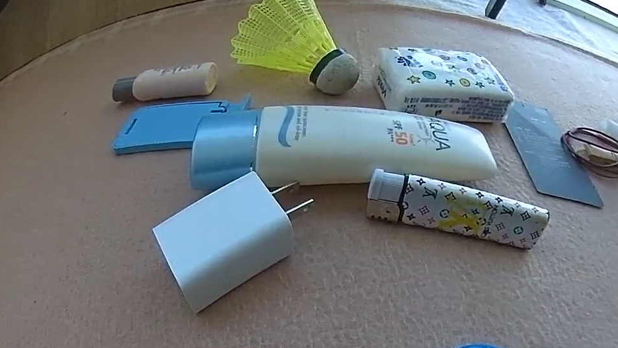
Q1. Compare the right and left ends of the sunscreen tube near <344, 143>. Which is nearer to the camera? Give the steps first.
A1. Ends: right <498, 159>; left <191, 150>
Axis, left to right (right, down, forward): (1.00, 0.03, 0.07)
Result: The left end

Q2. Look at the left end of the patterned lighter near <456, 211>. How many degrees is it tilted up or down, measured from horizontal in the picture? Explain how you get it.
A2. Ends: left <367, 193>; right <545, 234>
Result: 13° up

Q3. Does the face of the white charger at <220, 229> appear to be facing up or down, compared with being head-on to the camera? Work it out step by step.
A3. Normal (right, down, forward): (0.03, -0.71, -0.70)
Result: Up

